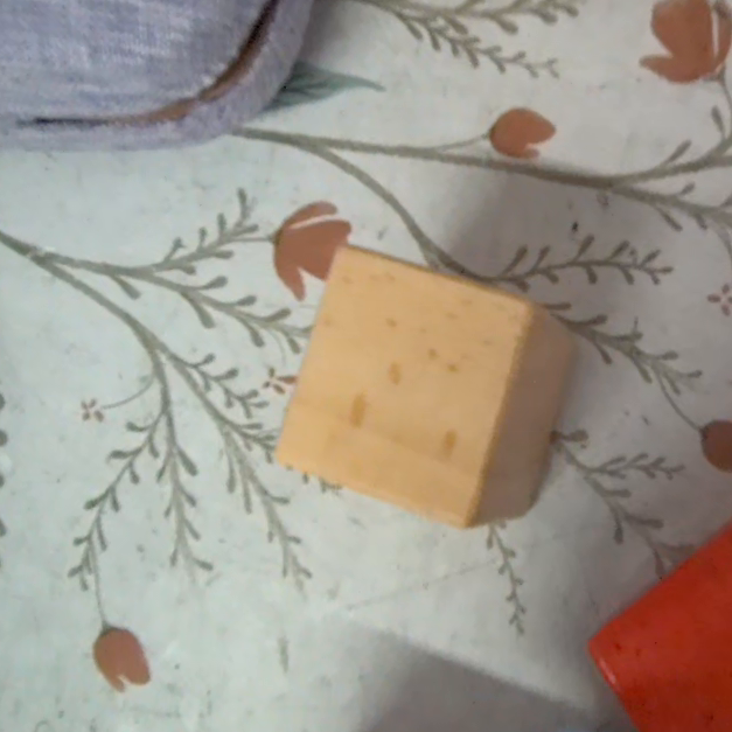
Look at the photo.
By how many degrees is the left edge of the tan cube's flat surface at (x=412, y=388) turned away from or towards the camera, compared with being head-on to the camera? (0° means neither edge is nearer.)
24° away
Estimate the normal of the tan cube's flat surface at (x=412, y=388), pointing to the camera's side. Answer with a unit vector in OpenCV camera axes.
x=-0.45, y=-0.13, z=-0.88
